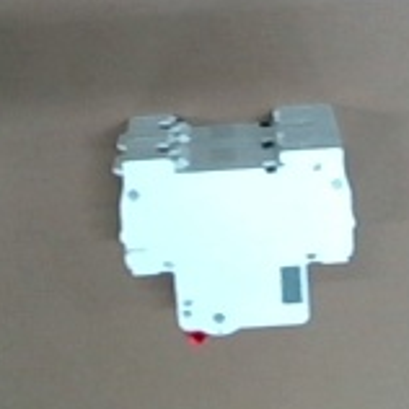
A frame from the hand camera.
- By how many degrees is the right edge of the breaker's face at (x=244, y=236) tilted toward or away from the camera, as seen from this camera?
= Away by 2 degrees
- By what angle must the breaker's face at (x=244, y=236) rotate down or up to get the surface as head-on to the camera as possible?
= Turn it up by 32 degrees
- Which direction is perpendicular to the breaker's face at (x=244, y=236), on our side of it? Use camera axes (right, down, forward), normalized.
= x=-0.01, y=0.50, z=-0.86
